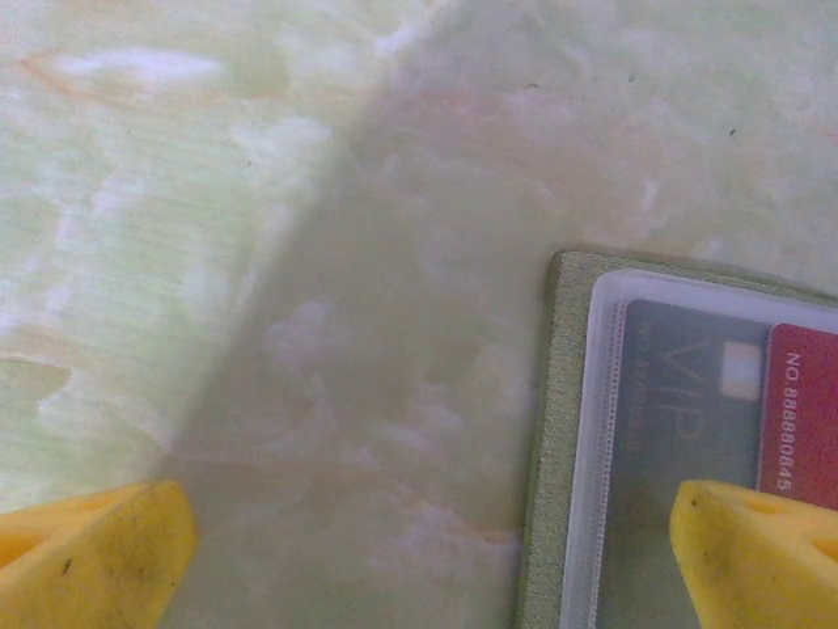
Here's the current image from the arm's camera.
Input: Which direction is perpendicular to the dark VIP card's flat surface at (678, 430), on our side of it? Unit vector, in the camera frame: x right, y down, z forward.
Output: [0.07, -0.13, -0.99]
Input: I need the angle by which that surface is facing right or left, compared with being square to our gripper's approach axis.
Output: 6 degrees right.
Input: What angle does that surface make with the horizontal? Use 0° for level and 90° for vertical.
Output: 6 degrees.
